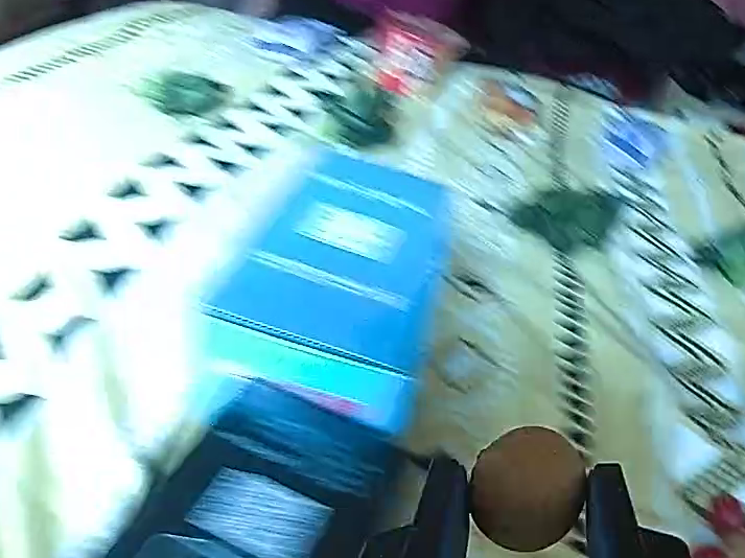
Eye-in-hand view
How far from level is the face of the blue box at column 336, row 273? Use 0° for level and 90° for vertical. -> 2°.
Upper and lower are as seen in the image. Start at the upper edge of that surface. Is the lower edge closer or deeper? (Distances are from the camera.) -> Closer.
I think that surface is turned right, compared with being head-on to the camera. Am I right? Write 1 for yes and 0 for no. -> 1
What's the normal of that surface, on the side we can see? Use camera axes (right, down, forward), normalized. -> (0.23, -0.81, -0.53)
